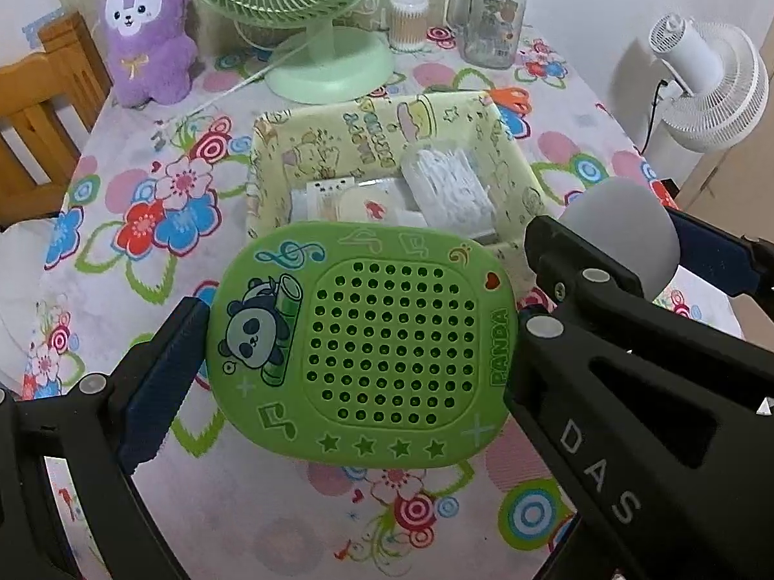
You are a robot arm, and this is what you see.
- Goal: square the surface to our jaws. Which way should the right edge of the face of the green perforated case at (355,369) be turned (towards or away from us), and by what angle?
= Turn it away from us by 1°.
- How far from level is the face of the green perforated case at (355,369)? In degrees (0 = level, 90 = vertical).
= 9°.
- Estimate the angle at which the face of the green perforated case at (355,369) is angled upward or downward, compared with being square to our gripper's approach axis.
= Up by 45°.
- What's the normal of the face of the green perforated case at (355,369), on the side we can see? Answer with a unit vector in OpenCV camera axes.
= (0.05, -0.27, -0.96)
